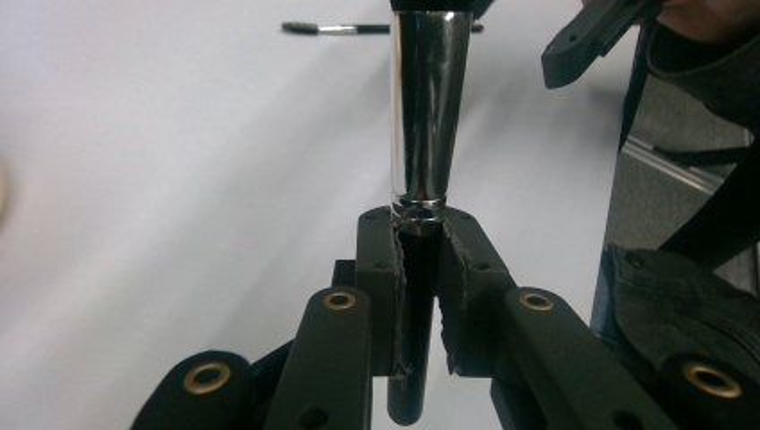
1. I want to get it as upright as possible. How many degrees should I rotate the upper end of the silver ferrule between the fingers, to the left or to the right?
Turn it right by 18 deg.
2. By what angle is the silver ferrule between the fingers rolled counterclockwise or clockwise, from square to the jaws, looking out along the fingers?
CW by 2 deg.
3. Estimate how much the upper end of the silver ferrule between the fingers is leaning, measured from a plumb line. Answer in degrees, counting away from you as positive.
24
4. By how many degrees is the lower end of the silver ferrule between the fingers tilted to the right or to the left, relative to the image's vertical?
Left by 5 deg.
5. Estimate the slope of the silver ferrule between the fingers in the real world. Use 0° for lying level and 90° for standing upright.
61 deg.
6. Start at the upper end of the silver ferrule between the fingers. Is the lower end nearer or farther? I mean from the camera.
Farther.
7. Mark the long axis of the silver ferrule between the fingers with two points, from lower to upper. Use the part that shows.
(413, 233) and (435, 12)
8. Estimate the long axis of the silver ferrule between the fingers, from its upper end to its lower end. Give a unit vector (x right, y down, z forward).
(-0.03, 0.85, 0.53)
